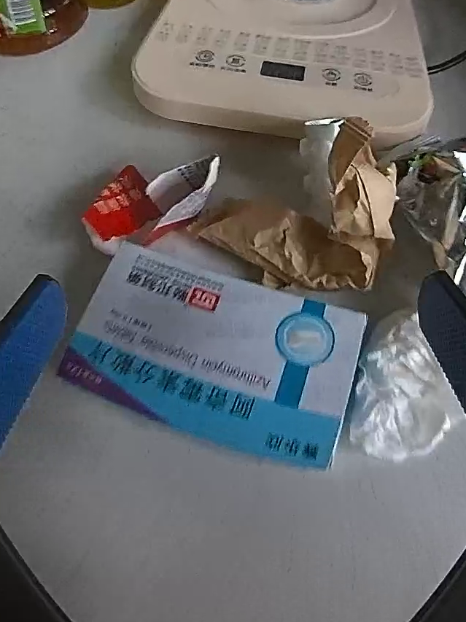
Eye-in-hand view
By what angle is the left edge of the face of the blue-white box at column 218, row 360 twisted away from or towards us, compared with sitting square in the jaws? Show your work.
Normal (right, down, forward): [0.02, -0.33, -0.94]
Line between the fingertips: [1.00, 0.00, 0.00]
Result: 1° towards us.
